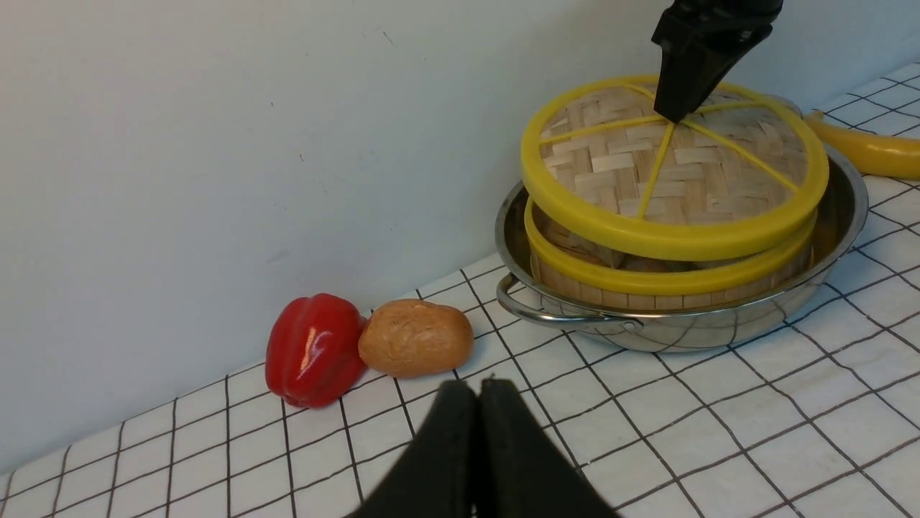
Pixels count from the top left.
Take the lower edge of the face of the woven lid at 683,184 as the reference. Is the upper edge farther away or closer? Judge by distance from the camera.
Farther away
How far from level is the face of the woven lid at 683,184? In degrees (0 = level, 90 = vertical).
14°
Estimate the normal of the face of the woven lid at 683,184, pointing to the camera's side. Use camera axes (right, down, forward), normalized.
[-0.10, -0.69, -0.71]
